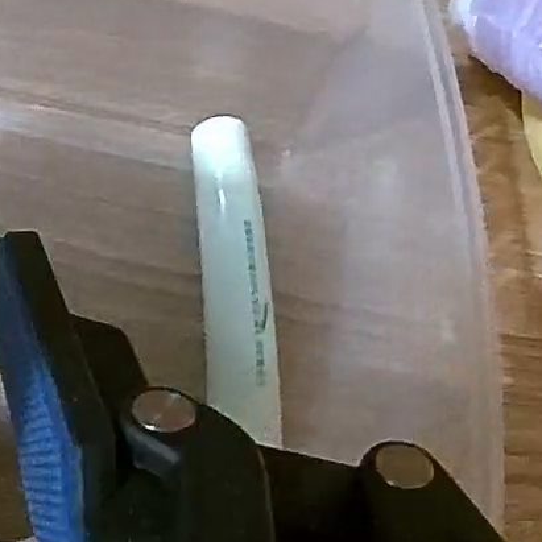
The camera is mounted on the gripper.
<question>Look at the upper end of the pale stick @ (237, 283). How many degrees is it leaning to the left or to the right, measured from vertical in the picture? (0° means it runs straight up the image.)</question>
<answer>5 deg to the left</answer>
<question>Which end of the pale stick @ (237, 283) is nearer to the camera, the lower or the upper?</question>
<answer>the lower end</answer>
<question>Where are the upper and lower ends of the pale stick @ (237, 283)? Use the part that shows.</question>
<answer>(217, 116) and (247, 449)</answer>
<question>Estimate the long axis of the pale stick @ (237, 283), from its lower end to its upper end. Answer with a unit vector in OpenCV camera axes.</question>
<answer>(-0.13, -0.88, 0.45)</answer>
